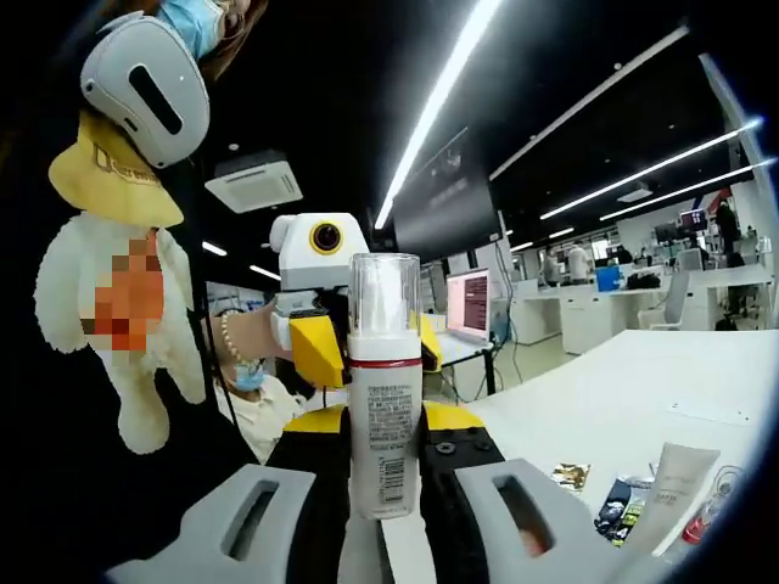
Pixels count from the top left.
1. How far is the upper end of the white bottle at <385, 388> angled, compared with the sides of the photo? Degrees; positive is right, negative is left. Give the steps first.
Ends: upper <385, 254>; lower <385, 519>
Result: 0
